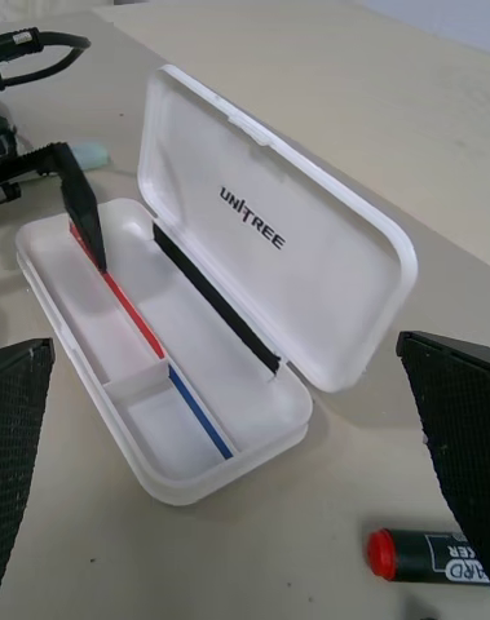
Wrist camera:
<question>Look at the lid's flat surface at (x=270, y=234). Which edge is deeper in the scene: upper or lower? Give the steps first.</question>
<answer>Normal (right, down, forward): x=-0.77, y=0.31, z=-0.55
Result: lower</answer>
